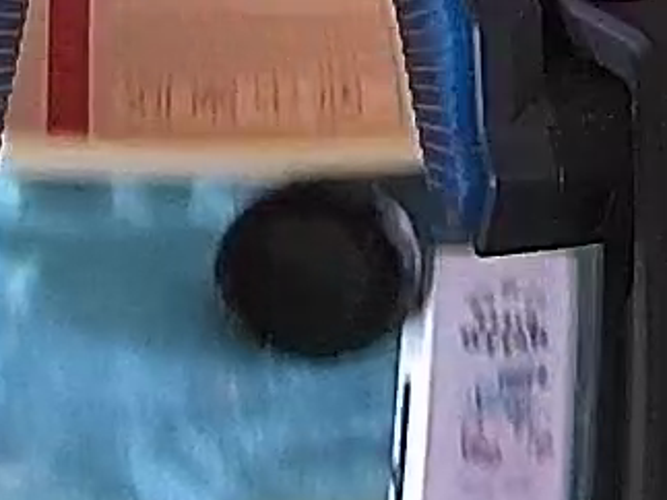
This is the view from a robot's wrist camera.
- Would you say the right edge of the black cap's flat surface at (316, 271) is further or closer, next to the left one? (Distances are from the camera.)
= Further
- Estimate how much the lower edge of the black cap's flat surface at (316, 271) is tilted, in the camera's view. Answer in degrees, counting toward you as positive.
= -5
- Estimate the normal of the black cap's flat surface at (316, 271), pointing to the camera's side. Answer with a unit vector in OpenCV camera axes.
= (0.29, 0.07, -0.96)
